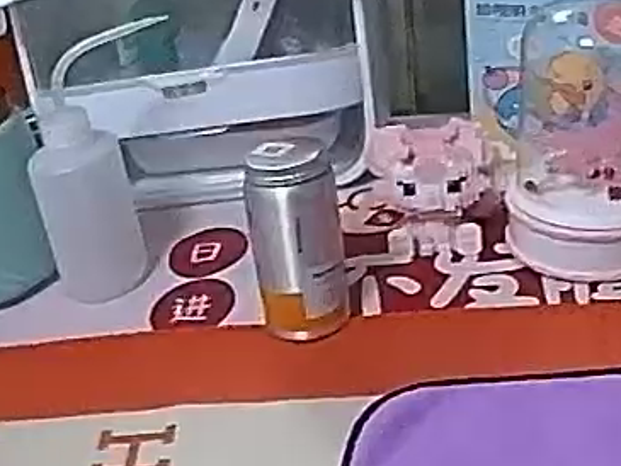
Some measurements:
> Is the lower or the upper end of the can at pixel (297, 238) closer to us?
the upper end
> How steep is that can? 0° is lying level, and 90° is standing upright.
84°
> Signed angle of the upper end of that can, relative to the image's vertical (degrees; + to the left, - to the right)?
9
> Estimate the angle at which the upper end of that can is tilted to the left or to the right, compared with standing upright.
0°
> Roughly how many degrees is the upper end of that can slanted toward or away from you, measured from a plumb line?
away from me by 6°
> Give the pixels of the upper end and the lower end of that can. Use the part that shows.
(282, 138) and (313, 338)
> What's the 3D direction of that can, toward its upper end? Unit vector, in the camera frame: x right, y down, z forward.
(-0.14, -0.90, -0.41)
